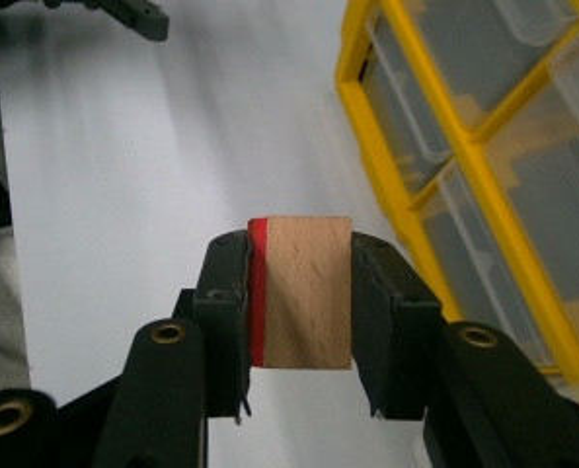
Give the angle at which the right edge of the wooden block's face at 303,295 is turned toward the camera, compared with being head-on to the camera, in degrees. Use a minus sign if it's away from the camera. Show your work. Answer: Normal (right, down, forward): (0.03, -0.09, -1.00)
Result: -4
